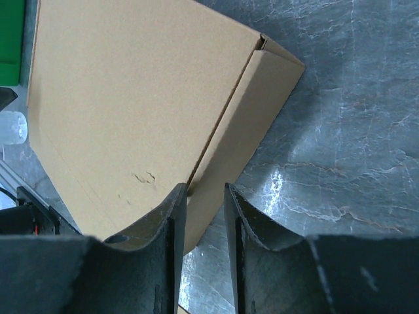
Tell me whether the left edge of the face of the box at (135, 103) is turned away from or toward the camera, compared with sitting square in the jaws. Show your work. Normal (right, down, forward): [-0.61, 0.12, -0.78]
Line between the fingertips: [1.00, -0.01, 0.01]
Result: Away from the camera
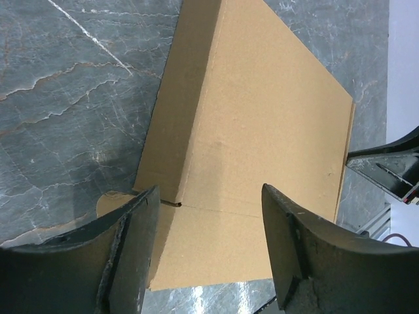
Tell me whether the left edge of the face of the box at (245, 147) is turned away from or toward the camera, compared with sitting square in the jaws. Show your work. Normal (right, down, forward): [0.65, 0.06, -0.76]
Line between the fingertips: [1.00, -0.01, -0.01]
Result: Toward the camera
